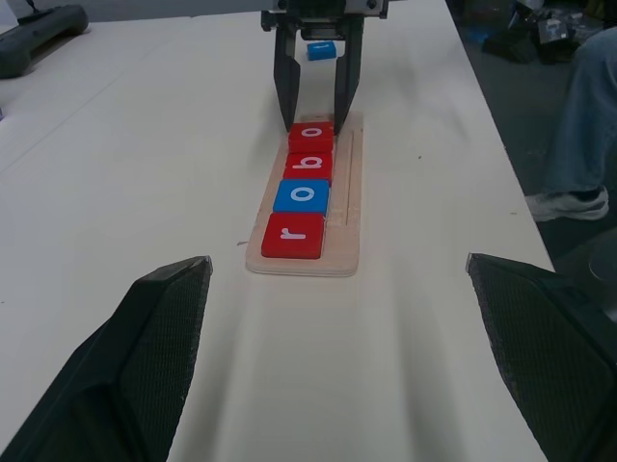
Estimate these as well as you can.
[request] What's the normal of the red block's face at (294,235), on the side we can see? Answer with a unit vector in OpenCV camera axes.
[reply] x=-0.09, y=-0.69, z=-0.72
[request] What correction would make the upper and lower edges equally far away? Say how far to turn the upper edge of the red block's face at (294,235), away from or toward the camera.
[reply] turn it 44 degrees toward the camera
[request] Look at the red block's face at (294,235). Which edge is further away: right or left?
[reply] left
